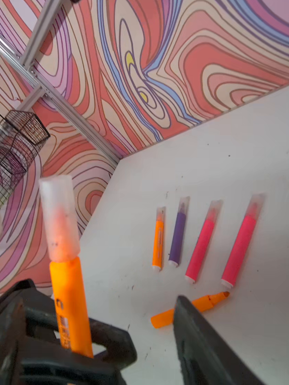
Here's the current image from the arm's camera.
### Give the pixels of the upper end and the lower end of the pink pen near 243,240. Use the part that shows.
259,193 and 226,287

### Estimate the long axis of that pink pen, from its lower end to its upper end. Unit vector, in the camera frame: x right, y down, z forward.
[0.47, -0.79, 0.40]

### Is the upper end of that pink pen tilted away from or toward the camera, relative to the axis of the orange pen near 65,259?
away from the camera

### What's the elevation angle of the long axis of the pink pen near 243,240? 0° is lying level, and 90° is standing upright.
1 degree

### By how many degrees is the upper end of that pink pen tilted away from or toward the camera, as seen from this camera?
25 degrees away from the camera

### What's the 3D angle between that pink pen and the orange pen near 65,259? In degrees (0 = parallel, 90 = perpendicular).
49 degrees

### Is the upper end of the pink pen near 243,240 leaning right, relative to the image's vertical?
yes

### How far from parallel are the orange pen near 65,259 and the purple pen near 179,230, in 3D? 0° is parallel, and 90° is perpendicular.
53 degrees

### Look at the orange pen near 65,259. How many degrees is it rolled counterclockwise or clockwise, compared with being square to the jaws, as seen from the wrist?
7 degrees counterclockwise

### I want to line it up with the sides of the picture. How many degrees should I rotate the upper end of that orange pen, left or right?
turn it 7 degrees right

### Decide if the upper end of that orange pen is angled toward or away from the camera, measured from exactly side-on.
toward the camera

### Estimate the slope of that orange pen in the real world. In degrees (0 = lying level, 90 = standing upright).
47 degrees

